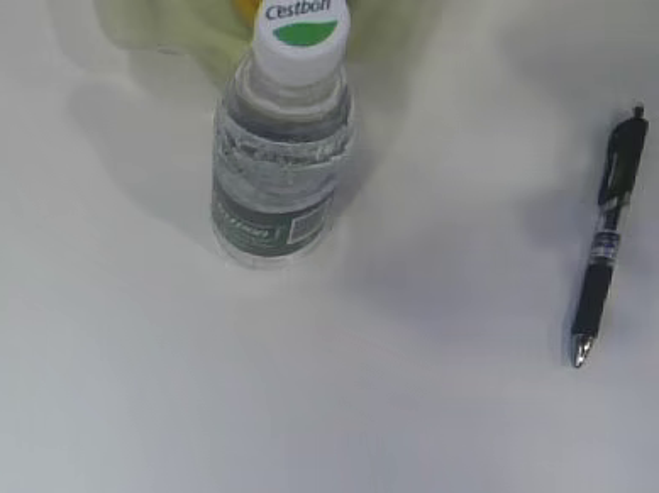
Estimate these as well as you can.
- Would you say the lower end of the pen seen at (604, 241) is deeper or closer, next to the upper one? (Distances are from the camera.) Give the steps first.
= Ends: lower (578, 367); upper (632, 107)
Axis, upper to lower (right, down, forward): [-0.23, 0.88, -0.41]
Result: Closer.
